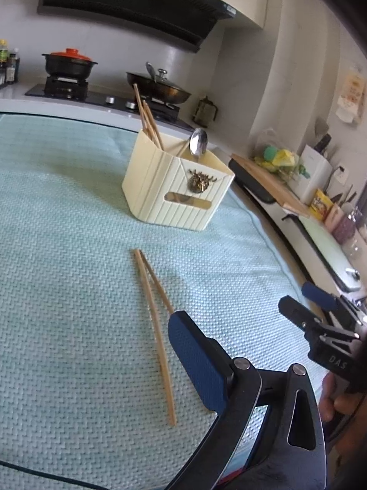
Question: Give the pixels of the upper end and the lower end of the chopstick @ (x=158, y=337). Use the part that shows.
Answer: (x=136, y=249) and (x=173, y=425)

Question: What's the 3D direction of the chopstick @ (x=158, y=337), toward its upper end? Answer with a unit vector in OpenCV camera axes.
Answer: [-0.34, -0.69, 0.64]

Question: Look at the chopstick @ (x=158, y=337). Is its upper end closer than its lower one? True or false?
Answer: False.

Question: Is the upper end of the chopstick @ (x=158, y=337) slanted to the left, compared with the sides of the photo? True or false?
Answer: True.

